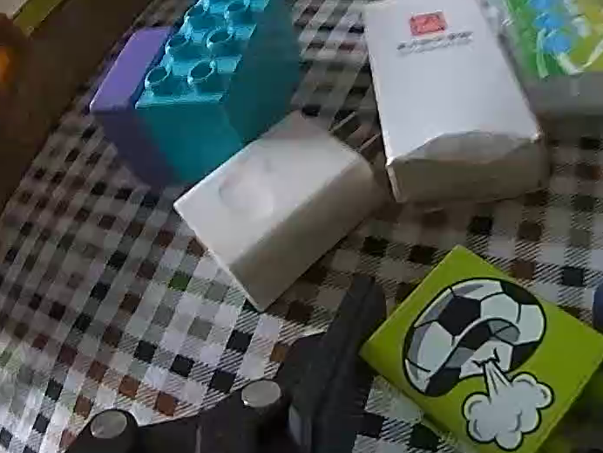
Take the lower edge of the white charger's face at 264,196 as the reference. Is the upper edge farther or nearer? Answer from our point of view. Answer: farther
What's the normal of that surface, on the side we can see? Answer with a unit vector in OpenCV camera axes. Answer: (-0.25, -0.55, -0.80)
